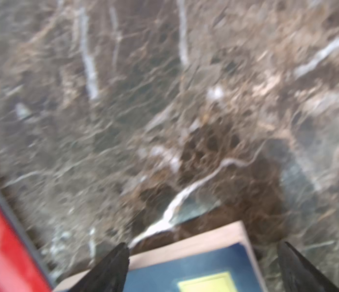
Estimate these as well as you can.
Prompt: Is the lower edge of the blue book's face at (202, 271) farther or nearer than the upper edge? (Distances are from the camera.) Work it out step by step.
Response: Normal (right, down, forward): [-0.29, 0.18, -0.94]
Result: farther

